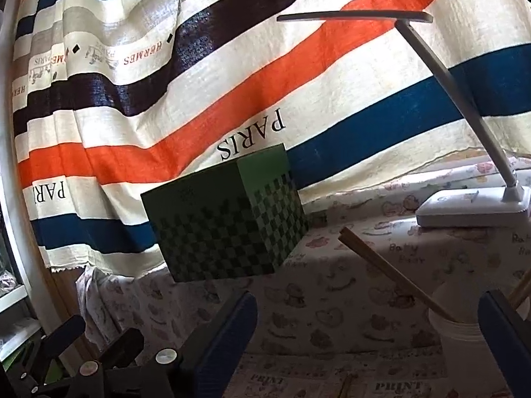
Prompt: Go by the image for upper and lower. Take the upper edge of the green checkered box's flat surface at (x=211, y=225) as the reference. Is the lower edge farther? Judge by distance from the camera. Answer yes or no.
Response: Yes.

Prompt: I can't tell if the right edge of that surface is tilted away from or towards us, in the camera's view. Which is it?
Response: Towards us.

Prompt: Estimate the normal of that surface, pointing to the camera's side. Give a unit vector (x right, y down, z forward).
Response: (-0.42, 0.30, -0.86)

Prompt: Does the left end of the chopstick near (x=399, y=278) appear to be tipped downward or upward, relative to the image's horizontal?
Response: Upward.

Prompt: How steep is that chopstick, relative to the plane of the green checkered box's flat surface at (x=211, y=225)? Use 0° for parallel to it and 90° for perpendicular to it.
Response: 1 deg.

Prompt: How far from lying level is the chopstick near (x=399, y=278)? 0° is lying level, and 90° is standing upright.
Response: 54 deg.

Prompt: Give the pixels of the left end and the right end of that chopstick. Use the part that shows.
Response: (x=340, y=231) and (x=458, y=325)

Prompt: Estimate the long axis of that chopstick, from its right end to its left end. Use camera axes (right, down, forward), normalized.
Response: (-0.76, -0.64, 0.13)

